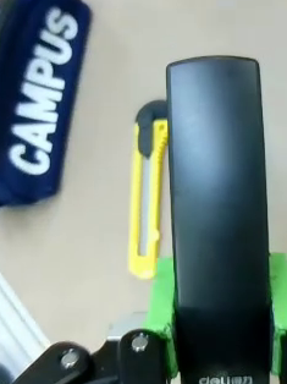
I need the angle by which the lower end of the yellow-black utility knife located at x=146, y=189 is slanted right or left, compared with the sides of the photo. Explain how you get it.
Ends: lower x=143, y=279; upper x=151, y=98
Result: Left by 3°.

